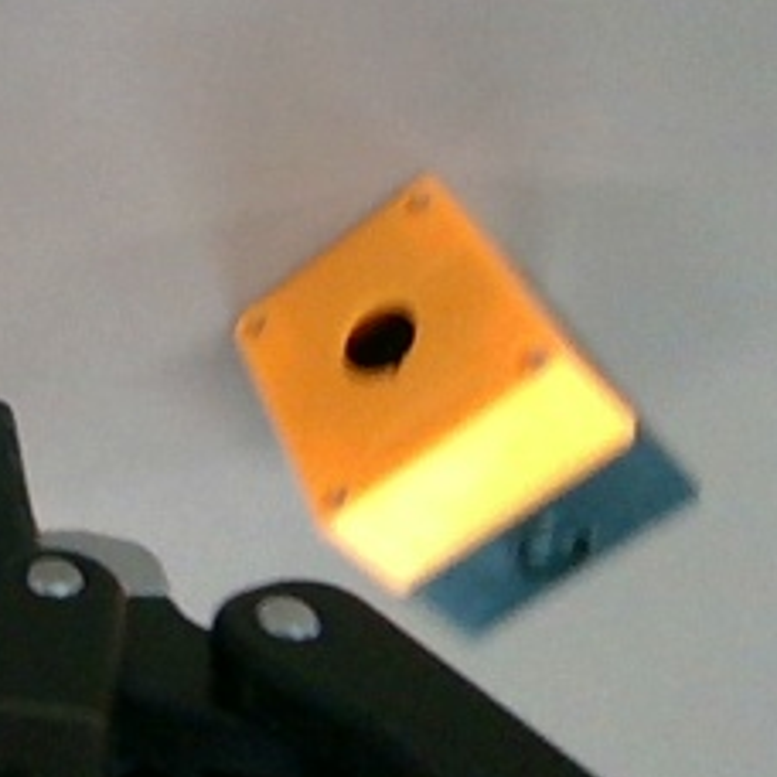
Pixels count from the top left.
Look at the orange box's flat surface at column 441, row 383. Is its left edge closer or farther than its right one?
farther
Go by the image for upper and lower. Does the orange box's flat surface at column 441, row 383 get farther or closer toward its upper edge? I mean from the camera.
farther
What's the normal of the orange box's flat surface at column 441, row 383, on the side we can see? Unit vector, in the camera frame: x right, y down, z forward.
x=-0.52, y=-0.46, z=-0.72
